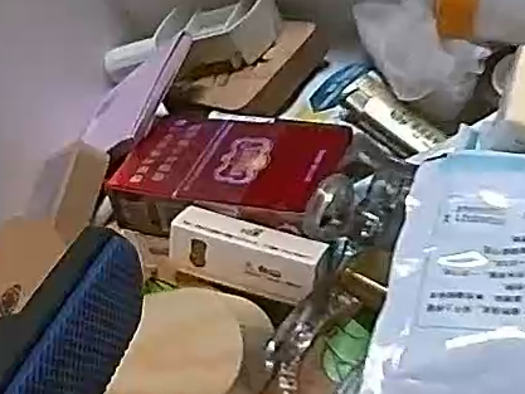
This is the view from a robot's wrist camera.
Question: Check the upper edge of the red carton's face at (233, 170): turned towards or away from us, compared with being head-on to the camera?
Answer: away from us

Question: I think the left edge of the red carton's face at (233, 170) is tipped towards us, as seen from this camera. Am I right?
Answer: no

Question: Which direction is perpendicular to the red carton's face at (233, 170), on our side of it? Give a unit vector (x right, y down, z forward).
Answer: x=-0.17, y=-0.77, z=-0.62

